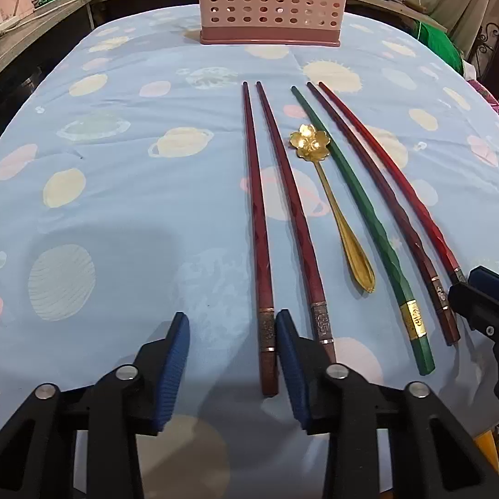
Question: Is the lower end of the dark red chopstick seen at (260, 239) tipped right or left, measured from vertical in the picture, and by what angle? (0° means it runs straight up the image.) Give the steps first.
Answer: Ends: lower (269, 396); upper (244, 82)
Result: right by 5°

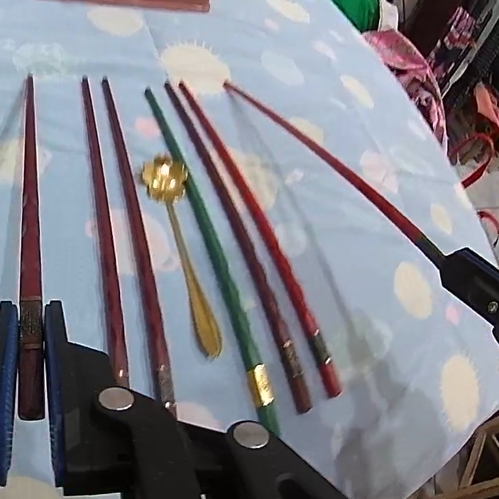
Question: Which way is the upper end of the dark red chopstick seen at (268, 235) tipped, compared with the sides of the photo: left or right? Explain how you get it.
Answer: Ends: upper (180, 83); lower (336, 396)
Result: left

